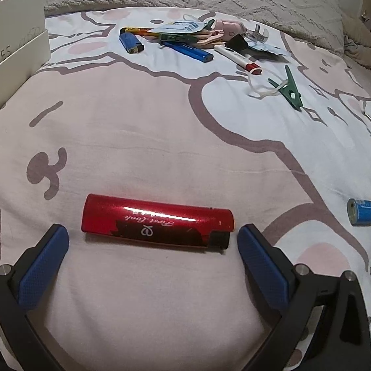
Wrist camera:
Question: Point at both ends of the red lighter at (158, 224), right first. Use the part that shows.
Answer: (234, 233) and (82, 211)

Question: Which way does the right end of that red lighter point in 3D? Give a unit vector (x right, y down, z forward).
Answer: x=0.98, y=0.14, z=0.10

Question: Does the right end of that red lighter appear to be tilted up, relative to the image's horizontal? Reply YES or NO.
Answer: NO

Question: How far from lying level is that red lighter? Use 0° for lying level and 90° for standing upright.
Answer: 2°

